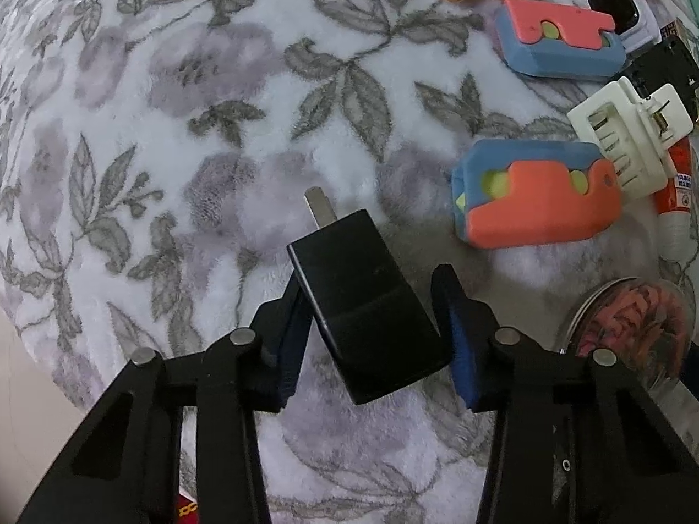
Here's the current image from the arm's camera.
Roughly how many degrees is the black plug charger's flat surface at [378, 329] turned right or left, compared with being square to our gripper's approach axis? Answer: 2 degrees left.
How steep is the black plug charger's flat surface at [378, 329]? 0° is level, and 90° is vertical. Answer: 7 degrees.
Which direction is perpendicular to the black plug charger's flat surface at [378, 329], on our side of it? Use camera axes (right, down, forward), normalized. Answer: (-0.08, -0.11, -0.99)
